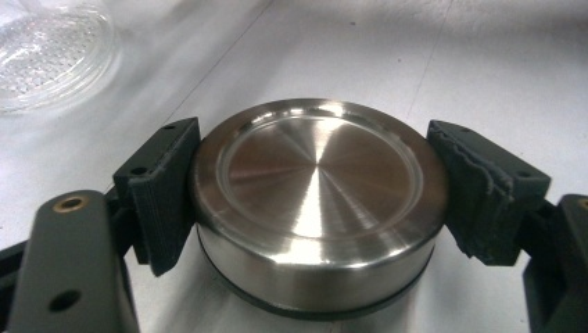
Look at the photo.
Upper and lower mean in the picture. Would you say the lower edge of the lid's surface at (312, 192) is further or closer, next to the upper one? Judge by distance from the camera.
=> closer
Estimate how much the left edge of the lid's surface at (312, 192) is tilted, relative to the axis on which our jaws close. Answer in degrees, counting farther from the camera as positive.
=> -2
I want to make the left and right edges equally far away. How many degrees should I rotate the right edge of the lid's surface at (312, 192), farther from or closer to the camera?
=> turn it 6° closer to the camera
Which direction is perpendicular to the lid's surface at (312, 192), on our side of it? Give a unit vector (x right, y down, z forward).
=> (0.03, -0.69, -0.72)
